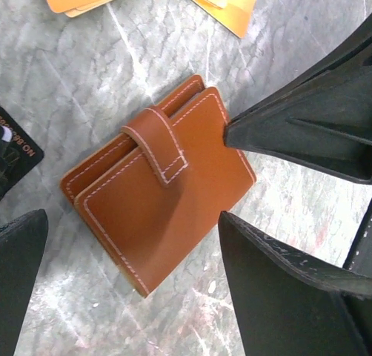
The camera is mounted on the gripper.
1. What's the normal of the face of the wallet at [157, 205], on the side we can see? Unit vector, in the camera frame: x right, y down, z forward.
x=0.65, y=0.08, z=-0.75
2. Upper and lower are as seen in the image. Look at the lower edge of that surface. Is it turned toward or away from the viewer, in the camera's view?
Away
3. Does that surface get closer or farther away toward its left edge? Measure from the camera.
Closer
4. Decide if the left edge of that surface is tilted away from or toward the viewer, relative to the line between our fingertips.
Toward
